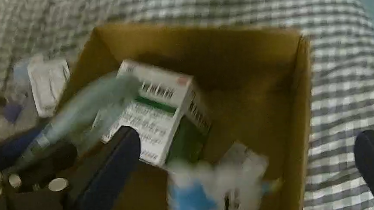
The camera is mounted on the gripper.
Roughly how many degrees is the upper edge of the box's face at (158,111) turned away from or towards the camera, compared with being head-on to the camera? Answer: Away by 23°.
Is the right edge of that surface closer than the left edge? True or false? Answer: True.
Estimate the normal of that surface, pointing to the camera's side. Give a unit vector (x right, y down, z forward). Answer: (-0.26, -0.38, -0.89)
